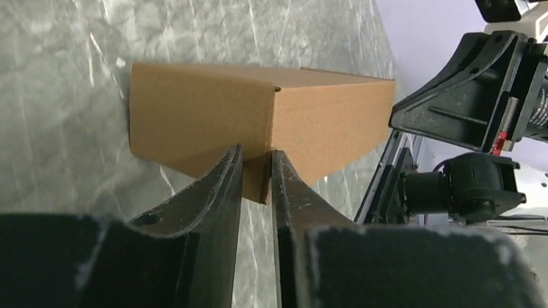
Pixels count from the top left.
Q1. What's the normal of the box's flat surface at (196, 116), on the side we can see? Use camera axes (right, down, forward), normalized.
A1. x=-0.55, y=0.15, z=-0.82

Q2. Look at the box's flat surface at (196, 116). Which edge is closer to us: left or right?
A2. right

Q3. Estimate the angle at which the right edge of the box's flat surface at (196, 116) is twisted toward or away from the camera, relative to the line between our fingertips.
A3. toward by 33 deg

